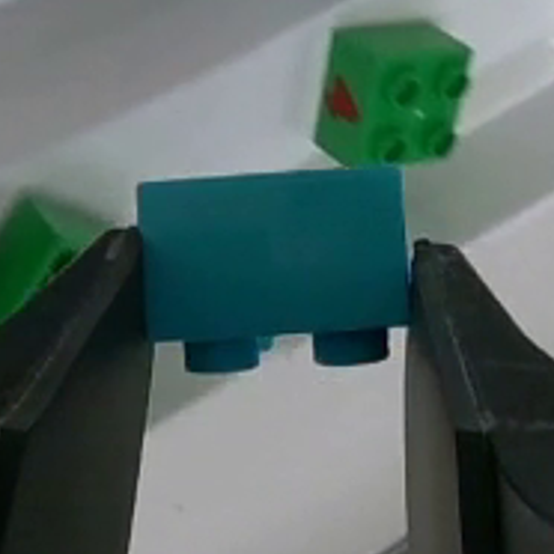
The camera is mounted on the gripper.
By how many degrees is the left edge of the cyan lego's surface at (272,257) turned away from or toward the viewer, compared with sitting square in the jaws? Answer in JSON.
{"direction": "away", "degrees": 3}
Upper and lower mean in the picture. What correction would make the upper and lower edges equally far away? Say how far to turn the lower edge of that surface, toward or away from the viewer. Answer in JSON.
{"turn": "toward", "degrees": 6}
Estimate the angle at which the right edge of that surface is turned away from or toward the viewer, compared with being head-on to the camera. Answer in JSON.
{"direction": "toward", "degrees": 5}
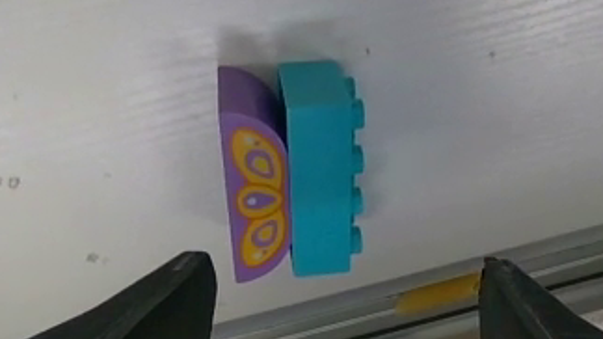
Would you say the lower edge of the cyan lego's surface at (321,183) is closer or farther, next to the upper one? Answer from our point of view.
Farther
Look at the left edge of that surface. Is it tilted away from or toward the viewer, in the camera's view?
Toward
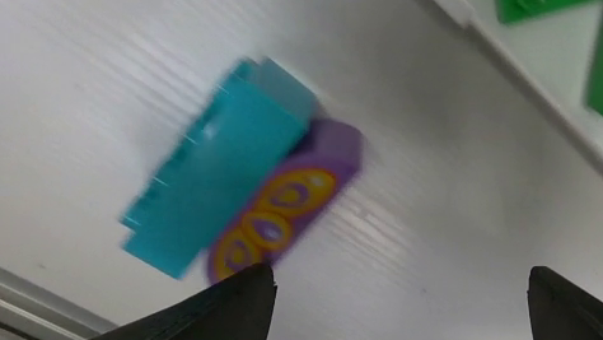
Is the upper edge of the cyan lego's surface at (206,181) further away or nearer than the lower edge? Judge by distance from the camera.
Nearer
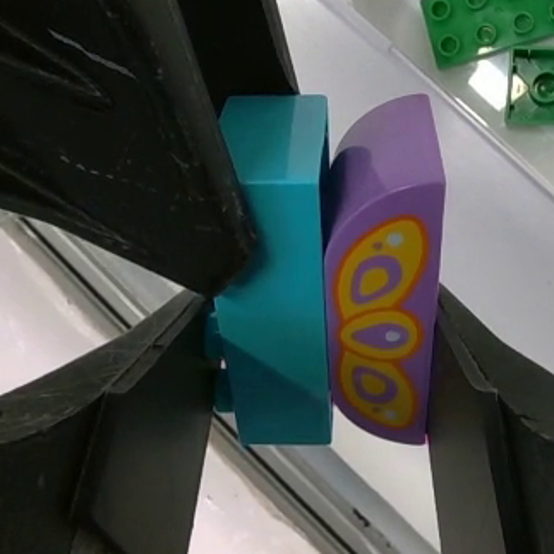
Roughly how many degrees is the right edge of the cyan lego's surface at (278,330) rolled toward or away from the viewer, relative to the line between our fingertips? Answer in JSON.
{"direction": "toward", "degrees": 3}
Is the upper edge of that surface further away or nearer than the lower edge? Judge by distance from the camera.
Nearer
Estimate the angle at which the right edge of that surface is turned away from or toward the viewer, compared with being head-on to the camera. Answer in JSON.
{"direction": "toward", "degrees": 11}
